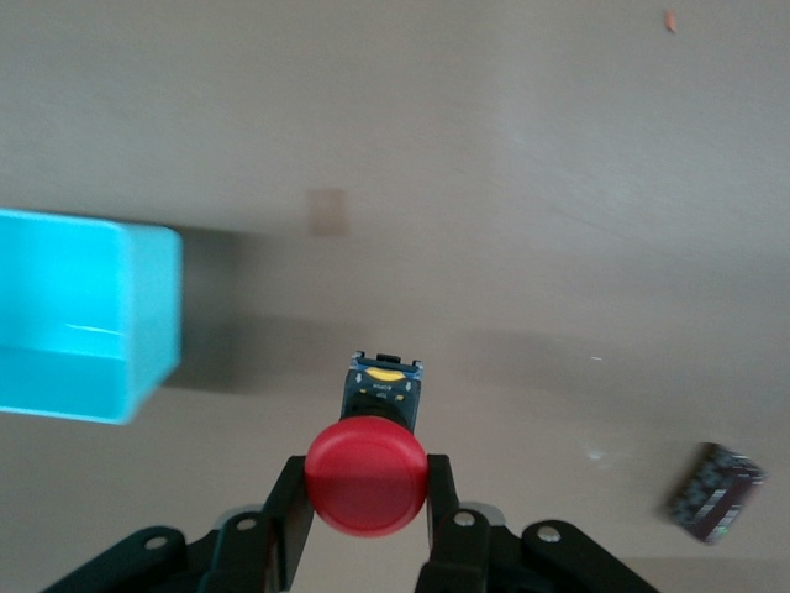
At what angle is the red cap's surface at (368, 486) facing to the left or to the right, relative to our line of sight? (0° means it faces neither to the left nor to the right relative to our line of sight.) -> left by 4 degrees
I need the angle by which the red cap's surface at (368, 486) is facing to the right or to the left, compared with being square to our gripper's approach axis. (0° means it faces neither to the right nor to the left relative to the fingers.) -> 0 degrees
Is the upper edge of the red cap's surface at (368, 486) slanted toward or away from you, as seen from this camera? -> toward
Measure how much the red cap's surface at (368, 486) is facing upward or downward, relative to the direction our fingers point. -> down by 1 degree
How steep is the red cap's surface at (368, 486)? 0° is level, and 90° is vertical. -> 5 degrees
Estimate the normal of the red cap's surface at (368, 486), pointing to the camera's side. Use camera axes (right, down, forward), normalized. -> [-0.01, 0.10, -1.00]
